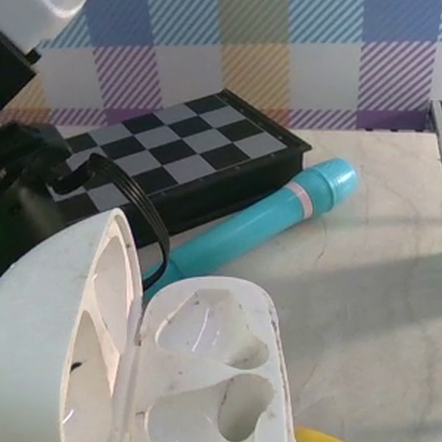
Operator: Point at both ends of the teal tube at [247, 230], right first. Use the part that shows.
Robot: [355, 171] and [142, 288]
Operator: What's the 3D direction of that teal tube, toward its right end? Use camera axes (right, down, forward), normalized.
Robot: (0.81, -0.43, 0.39)
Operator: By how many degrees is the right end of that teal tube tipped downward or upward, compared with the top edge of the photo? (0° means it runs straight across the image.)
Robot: 29° up
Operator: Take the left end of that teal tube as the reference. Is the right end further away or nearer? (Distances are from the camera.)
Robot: further away
